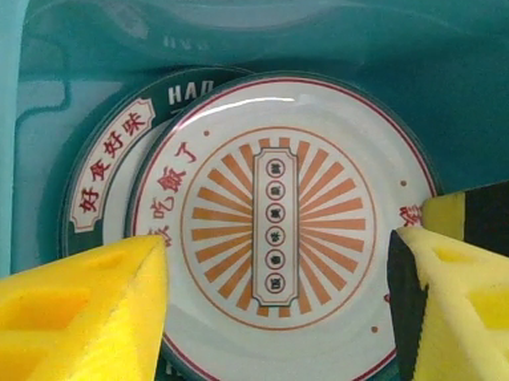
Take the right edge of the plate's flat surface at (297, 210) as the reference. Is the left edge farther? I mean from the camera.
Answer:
no
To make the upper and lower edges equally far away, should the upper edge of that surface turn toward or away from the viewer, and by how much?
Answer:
turn it 2° away from the viewer
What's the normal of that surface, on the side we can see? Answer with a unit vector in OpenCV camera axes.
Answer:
x=0.11, y=0.00, z=-0.99
